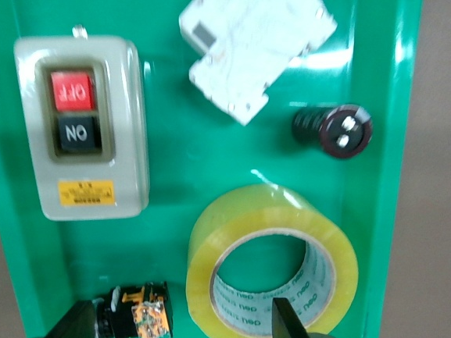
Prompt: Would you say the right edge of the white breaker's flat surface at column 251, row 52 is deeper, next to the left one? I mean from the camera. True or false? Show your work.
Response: Normal (right, down, forward): x=0.10, y=0.20, z=-0.98
Result: true

